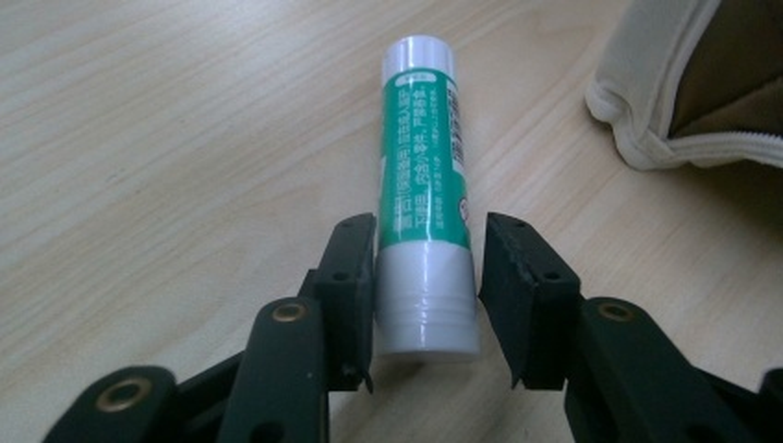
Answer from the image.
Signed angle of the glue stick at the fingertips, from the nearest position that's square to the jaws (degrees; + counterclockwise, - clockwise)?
0
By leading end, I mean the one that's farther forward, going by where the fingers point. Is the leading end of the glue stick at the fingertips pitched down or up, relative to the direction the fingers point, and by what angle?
Up by 46°.
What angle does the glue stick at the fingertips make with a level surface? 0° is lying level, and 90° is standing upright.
2°.
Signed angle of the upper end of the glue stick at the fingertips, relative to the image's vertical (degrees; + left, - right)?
3
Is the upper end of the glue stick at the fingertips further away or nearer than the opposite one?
Further away.
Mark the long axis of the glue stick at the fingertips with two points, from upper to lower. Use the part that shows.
(415, 35) and (430, 360)
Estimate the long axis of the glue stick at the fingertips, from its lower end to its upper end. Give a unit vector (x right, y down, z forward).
[-0.01, -0.90, 0.44]
